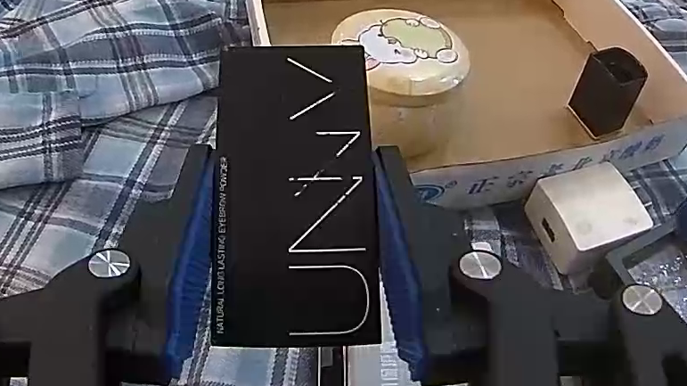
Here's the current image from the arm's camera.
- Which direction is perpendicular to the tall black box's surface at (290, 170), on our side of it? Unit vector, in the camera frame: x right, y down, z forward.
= x=0.07, y=-0.21, z=-0.98
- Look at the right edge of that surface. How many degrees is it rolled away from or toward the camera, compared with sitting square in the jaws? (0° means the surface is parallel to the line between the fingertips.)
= Toward the camera by 2 degrees
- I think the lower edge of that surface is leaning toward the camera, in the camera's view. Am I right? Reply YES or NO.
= YES
